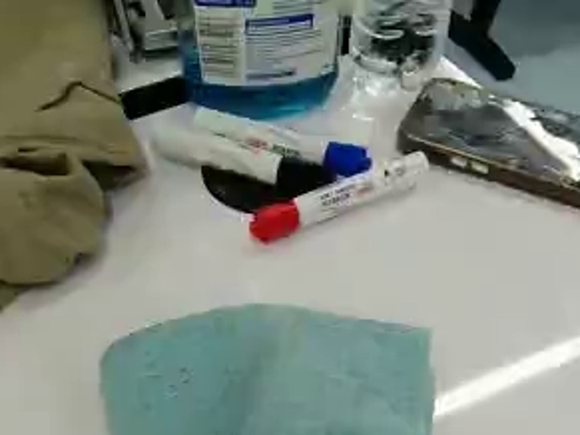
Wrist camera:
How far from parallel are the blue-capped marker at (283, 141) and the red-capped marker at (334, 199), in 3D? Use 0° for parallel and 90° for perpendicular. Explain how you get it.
Ends: right (370, 165); left (193, 118)
Axis, left to right (right, down, forward): x=0.94, y=0.25, z=-0.24
Other ends: right (428, 164); left (250, 231)
Other axis, left to right: x=0.88, y=-0.28, z=0.38
Result: 49°

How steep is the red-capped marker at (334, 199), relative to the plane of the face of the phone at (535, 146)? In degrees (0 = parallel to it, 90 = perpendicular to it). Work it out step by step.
Ends: right (428, 164); left (250, 231)
Axis, left to right (right, down, forward): x=0.88, y=-0.28, z=0.38
Other normal: x=0.04, y=-0.78, z=-0.62
Result: 1°

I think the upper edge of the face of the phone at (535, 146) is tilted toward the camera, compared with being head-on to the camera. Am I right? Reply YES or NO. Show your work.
Normal (right, down, forward): x=0.04, y=-0.78, z=-0.62
Result: NO

